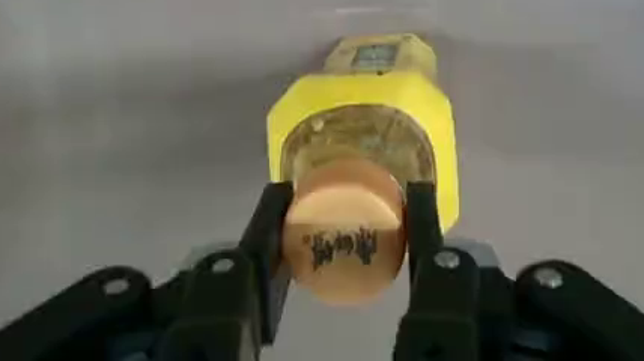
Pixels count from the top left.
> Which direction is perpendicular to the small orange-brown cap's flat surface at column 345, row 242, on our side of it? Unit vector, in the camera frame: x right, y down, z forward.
(-0.08, 0.29, -0.95)
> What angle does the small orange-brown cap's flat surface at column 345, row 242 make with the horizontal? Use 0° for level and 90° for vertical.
5°
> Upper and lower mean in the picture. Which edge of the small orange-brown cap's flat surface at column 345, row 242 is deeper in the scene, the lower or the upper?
lower
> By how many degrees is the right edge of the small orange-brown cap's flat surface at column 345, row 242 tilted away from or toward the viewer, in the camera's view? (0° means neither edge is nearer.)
3° toward
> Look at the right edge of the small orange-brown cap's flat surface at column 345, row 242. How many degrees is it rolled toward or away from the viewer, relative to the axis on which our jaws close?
1° away
